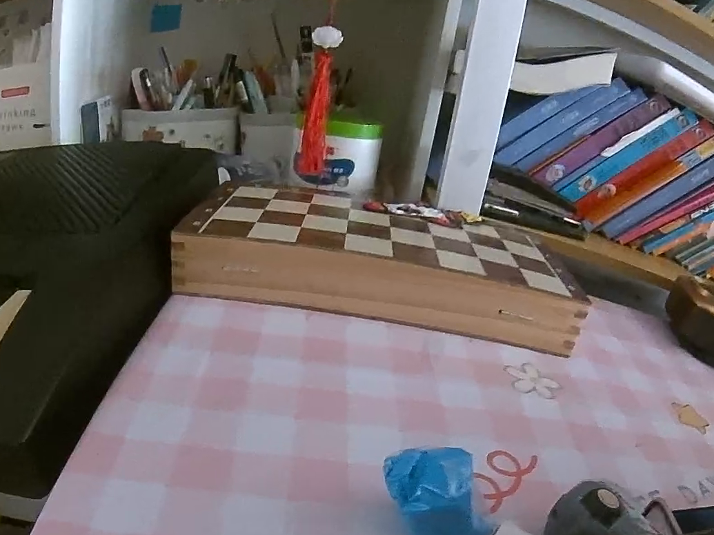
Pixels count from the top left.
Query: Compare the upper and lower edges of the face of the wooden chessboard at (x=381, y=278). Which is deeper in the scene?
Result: lower
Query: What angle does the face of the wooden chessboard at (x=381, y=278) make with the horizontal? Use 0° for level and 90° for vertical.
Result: 84 degrees
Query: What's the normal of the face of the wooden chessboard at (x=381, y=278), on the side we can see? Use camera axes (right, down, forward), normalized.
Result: [-0.01, 0.29, -0.96]
